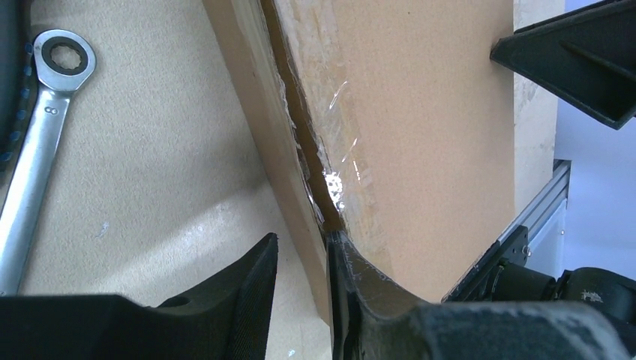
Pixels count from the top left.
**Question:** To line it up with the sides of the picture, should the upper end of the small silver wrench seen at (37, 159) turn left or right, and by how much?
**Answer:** Turn it 15° left

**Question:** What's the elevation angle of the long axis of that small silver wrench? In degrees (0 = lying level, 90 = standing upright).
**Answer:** 2°

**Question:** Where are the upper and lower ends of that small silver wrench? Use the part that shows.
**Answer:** (70, 32) and (0, 295)

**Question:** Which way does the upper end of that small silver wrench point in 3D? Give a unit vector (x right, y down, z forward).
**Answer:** [0.27, -0.96, -0.02]

